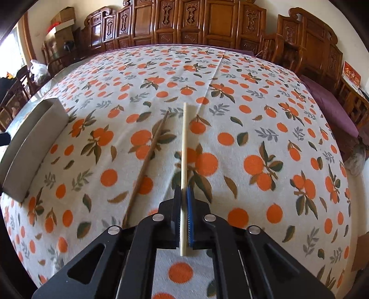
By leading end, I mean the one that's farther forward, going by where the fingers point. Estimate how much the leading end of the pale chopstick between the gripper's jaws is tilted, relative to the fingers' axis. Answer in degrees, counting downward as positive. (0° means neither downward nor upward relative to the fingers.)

-41

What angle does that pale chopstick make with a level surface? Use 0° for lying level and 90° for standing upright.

0 degrees

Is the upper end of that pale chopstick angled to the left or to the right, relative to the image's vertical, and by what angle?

to the right by 1 degree

